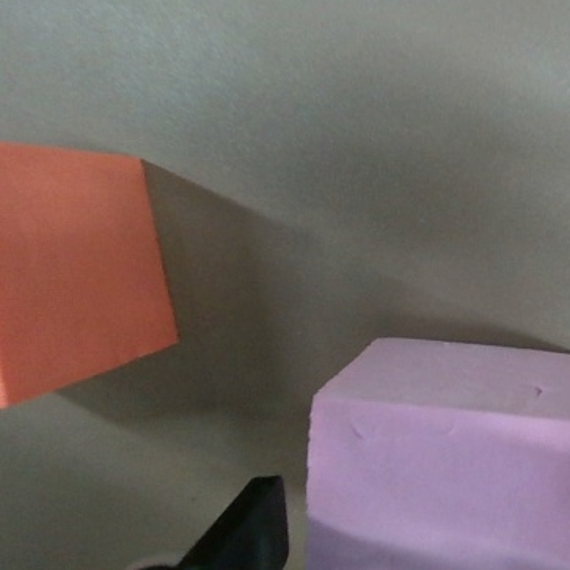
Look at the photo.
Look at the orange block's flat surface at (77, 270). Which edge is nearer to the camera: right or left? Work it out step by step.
Normal (right, down, forward): x=0.90, y=-0.15, z=-0.41
Result: Left.
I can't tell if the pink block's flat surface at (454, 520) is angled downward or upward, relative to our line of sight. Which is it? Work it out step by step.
Normal (right, down, forward): x=-0.40, y=0.07, z=-0.92
Result: Down.
